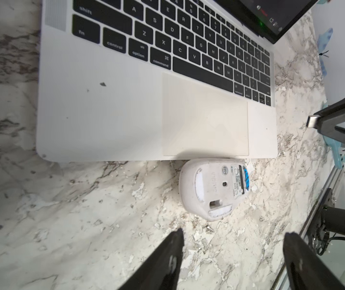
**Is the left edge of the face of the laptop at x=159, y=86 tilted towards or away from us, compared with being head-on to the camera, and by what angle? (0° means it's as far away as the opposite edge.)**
21 degrees towards

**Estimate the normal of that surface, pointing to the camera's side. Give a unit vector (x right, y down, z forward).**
[0.39, -0.06, -0.92]

